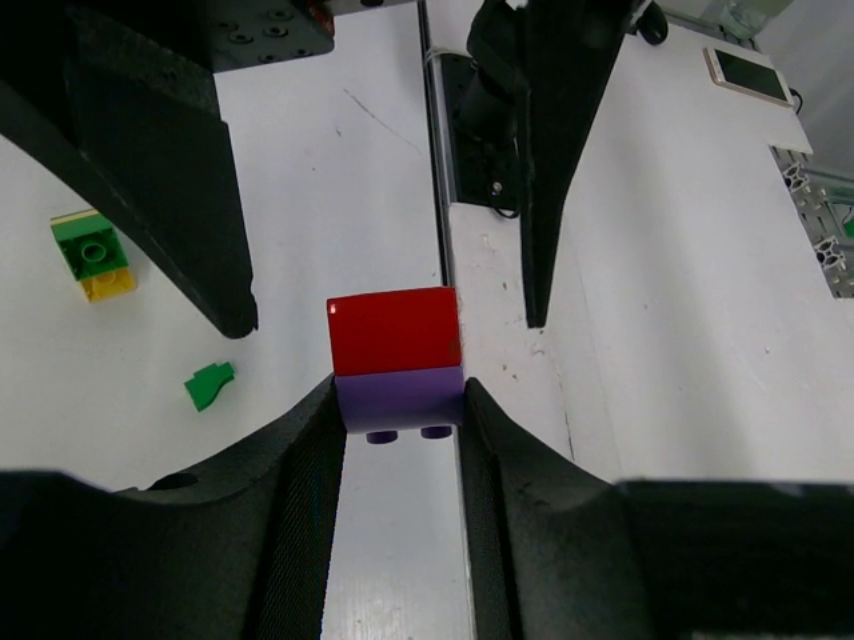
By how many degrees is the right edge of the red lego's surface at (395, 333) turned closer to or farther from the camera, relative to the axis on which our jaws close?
1° farther from the camera
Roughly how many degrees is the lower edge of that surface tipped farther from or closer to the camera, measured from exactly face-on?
5° farther from the camera
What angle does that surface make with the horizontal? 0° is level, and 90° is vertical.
33°
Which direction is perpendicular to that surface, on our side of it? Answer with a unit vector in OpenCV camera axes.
[0.01, 0.06, -1.00]
